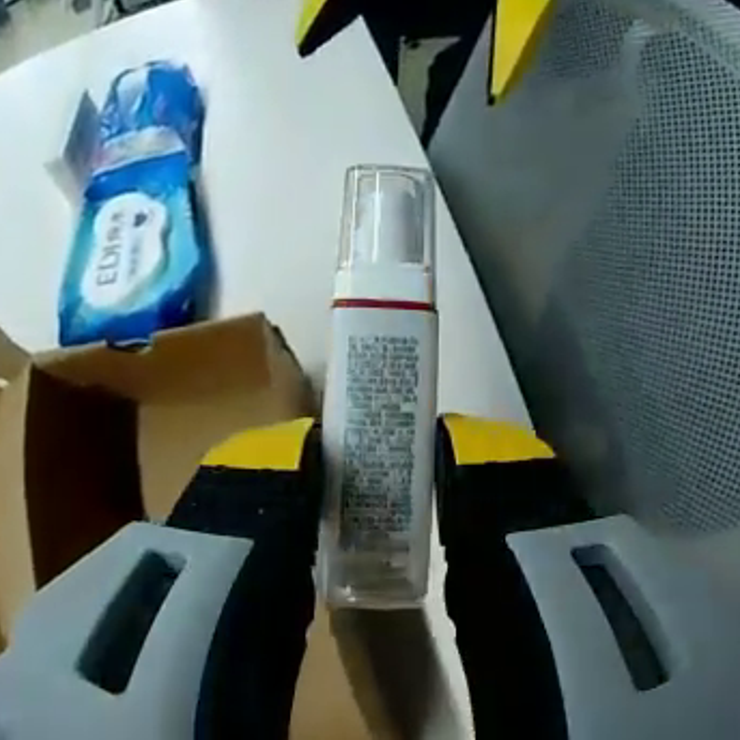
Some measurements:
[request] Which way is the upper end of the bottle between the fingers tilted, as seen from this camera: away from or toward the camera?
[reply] Away from the camera
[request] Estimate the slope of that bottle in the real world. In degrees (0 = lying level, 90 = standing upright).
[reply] 8°
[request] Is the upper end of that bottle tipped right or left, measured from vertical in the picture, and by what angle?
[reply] 3° right
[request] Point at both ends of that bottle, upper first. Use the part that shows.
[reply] (x=391, y=165) and (x=371, y=610)
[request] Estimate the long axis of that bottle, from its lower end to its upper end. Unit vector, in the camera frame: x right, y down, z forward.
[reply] x=0.05, y=-0.98, z=0.18
